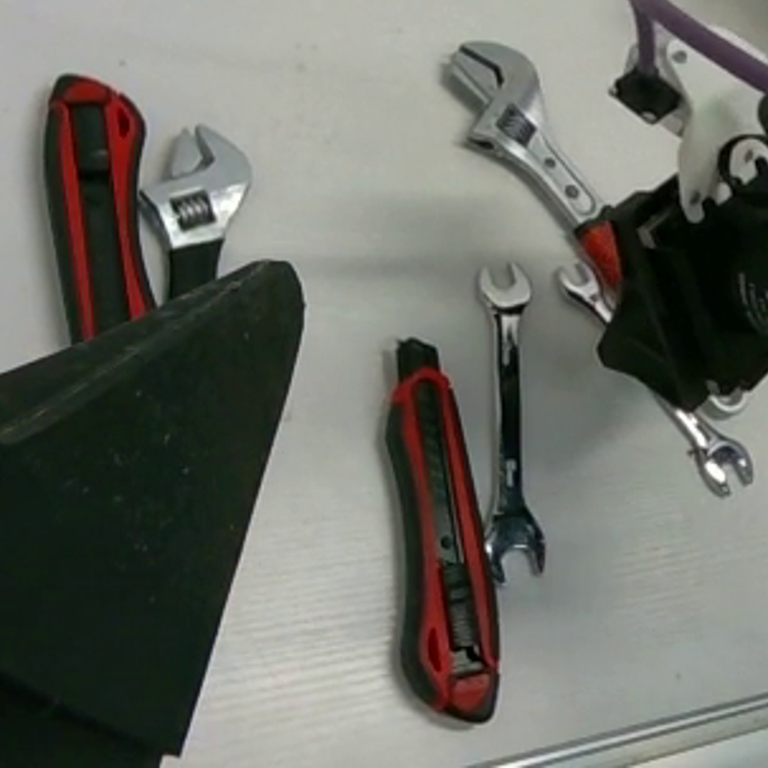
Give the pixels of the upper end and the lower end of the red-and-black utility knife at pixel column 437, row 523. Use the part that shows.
column 415, row 339 and column 462, row 726
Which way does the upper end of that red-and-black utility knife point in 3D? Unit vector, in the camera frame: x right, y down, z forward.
(-0.12, -0.95, 0.29)
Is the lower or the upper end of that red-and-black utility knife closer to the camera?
Lower
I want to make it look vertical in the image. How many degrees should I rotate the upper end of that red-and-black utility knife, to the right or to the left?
Turn it 7 degrees right
